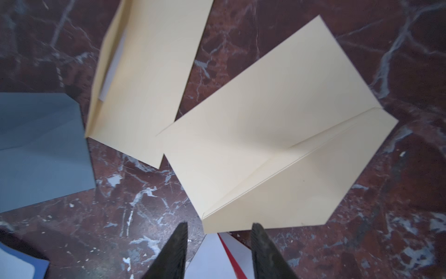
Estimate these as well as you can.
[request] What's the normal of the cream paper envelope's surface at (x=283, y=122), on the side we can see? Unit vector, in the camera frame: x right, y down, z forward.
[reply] x=-0.13, y=-0.01, z=-0.99
